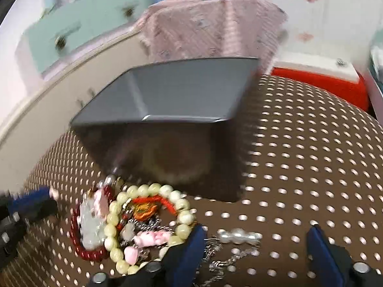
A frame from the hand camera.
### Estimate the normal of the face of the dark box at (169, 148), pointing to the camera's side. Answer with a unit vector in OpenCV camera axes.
(-0.37, 0.67, -0.64)

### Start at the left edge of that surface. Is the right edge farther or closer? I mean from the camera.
Closer.

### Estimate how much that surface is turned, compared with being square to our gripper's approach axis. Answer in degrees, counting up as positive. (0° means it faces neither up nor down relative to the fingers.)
-38

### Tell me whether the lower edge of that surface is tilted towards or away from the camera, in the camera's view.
Away.

